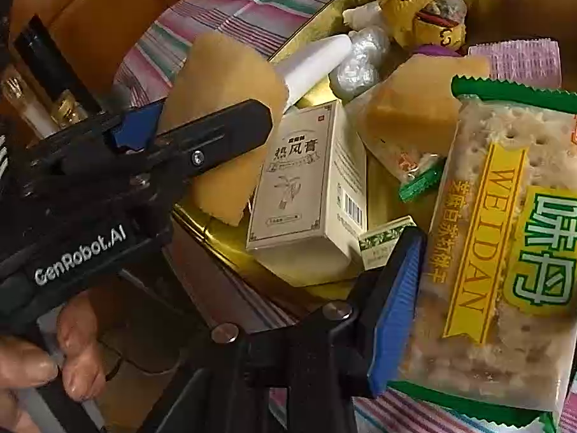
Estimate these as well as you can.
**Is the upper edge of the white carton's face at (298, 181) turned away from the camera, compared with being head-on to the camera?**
yes

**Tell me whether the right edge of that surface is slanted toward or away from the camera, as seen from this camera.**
toward the camera

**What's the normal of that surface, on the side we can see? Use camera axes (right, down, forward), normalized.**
(-0.52, -0.50, -0.69)

